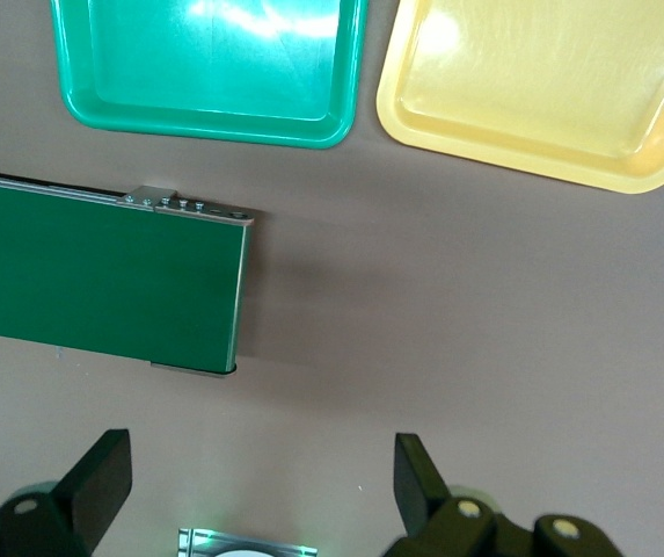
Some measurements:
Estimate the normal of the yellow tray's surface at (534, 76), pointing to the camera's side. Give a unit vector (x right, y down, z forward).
x=0.00, y=0.41, z=-0.91
